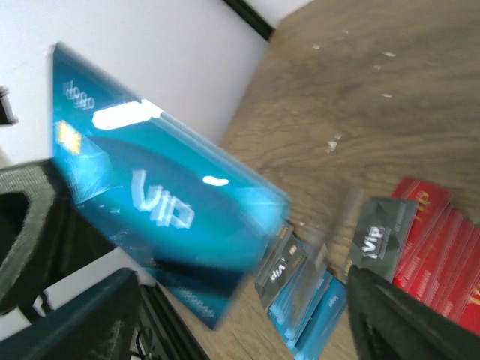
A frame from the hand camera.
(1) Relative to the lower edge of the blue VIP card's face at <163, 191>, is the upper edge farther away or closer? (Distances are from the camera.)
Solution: closer
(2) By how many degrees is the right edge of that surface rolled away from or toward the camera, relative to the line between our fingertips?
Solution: 28° toward
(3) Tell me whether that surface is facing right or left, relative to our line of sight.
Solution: left
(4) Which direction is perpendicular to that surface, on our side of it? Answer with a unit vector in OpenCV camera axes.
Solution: [-0.48, 0.25, -0.84]
